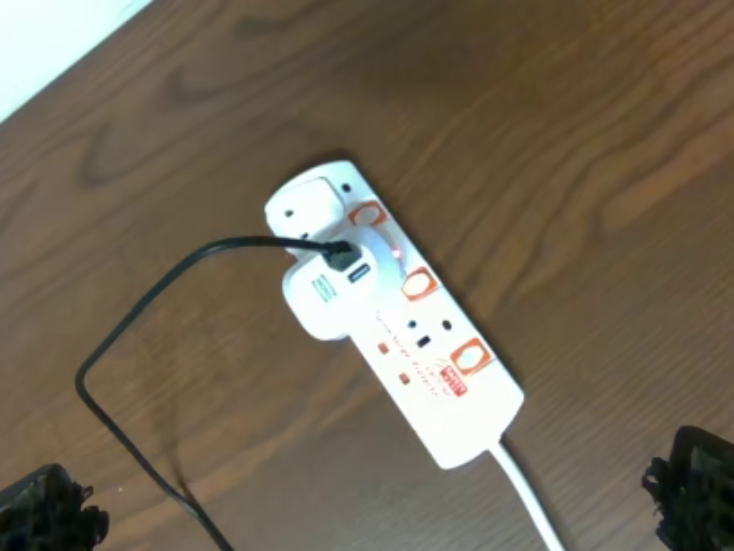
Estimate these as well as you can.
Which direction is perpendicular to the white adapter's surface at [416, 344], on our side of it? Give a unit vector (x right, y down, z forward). [-0.16, -0.13, -0.98]
